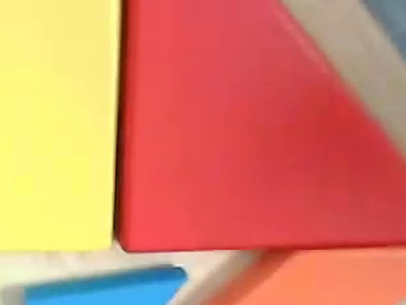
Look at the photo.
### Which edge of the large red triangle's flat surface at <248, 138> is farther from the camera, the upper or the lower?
The lower edge

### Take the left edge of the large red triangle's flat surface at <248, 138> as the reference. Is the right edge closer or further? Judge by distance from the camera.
Further

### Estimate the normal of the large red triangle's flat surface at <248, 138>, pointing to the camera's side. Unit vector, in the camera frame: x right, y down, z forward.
[0.26, 0.18, -0.95]

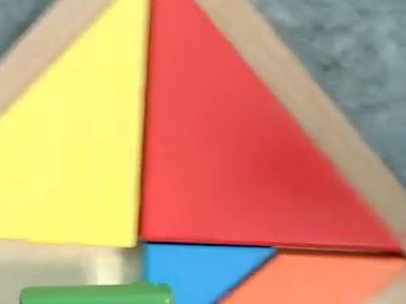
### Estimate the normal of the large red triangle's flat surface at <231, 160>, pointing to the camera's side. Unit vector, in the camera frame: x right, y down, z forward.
[0.17, 0.02, -0.99]

